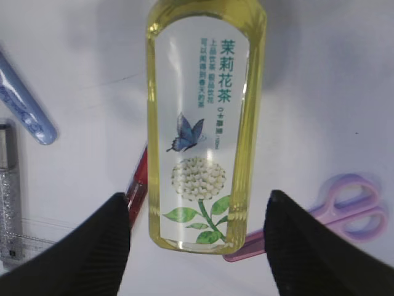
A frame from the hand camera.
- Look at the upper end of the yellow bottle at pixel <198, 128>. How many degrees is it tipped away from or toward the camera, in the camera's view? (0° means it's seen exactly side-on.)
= 21° toward
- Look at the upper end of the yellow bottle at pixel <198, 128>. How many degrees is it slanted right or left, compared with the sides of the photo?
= 1° left
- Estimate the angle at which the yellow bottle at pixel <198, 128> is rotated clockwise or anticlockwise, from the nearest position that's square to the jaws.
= 1° anticlockwise
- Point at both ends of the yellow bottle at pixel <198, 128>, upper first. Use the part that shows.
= <197, 0> and <200, 254>
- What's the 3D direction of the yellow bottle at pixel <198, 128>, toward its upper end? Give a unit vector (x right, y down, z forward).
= (-0.01, -0.93, -0.36)
